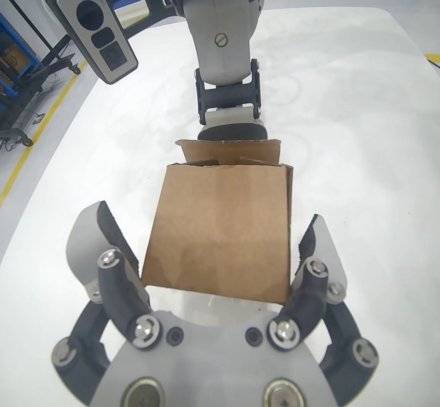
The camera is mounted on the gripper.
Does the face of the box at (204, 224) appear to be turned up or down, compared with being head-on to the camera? Up
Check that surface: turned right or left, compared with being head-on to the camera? Left
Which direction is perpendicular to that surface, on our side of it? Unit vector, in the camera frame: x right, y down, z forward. x=-0.10, y=-0.42, z=-0.90
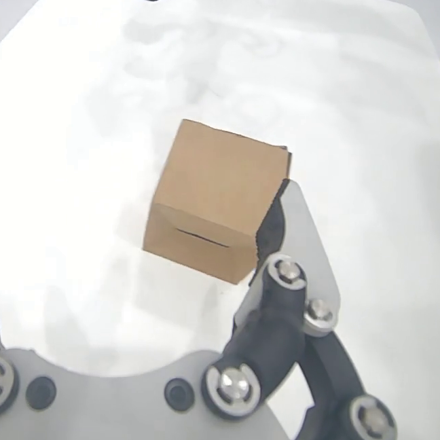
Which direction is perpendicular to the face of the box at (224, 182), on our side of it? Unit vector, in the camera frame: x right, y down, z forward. x=0.27, y=-0.41, z=-0.87
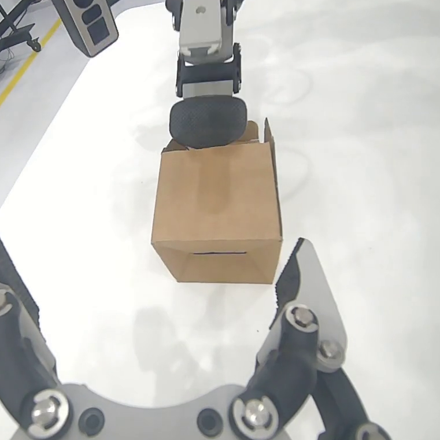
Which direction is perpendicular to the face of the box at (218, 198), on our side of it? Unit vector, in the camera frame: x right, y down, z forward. x=-0.07, y=-0.49, z=-0.87
